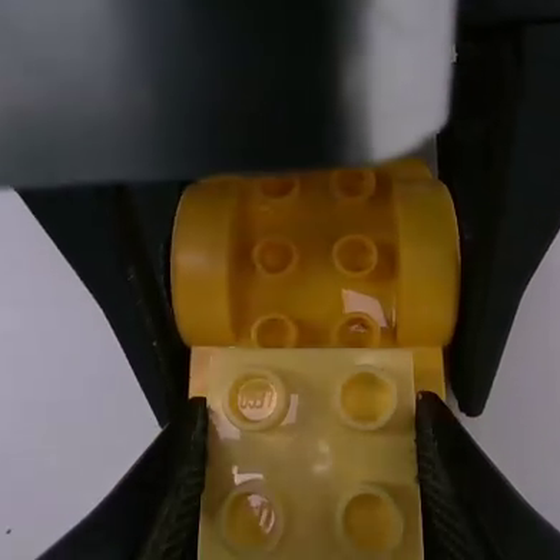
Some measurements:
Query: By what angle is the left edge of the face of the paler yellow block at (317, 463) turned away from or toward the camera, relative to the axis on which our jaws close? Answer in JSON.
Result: {"direction": "away", "degrees": 2}
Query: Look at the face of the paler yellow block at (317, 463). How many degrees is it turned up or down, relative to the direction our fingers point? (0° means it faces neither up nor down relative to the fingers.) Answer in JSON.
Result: {"direction": "up", "degrees": 45}
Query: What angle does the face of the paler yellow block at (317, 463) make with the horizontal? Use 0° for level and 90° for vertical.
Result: 2°
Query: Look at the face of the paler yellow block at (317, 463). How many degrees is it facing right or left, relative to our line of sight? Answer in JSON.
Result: {"direction": "left", "degrees": 2}
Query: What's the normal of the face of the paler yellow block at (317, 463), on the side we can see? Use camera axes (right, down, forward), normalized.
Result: (-0.09, -0.22, -0.97)
